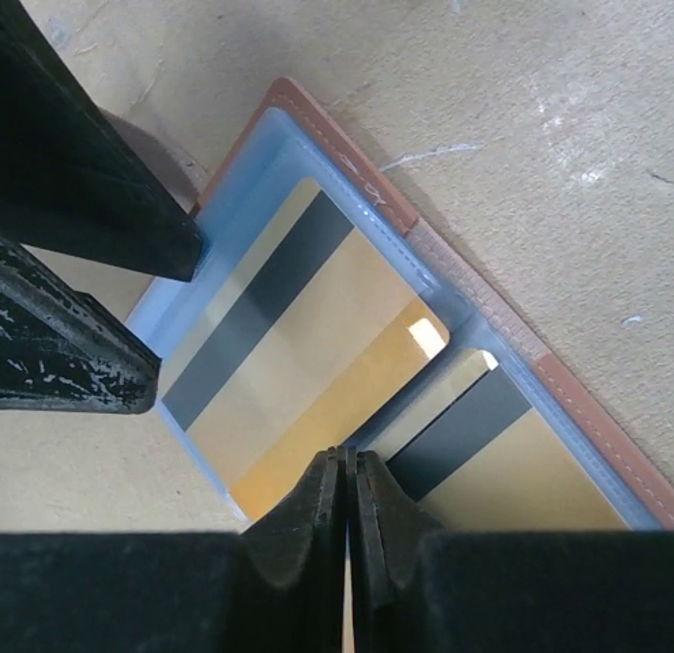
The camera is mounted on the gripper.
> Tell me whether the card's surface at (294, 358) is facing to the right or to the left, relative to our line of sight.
Left
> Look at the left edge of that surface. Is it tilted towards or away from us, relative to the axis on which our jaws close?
Away
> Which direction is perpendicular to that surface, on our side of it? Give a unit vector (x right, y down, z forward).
[-0.53, 0.08, -0.84]
